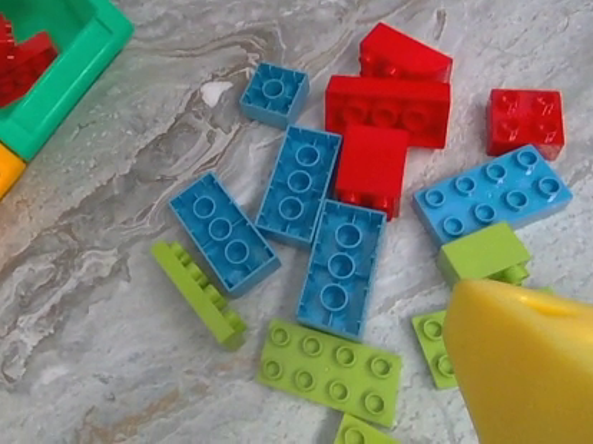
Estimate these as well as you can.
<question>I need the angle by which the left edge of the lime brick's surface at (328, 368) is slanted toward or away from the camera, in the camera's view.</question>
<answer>6 degrees away.</answer>
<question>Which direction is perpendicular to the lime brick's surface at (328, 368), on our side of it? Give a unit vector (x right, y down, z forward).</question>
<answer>(-0.15, -0.29, -0.95)</answer>
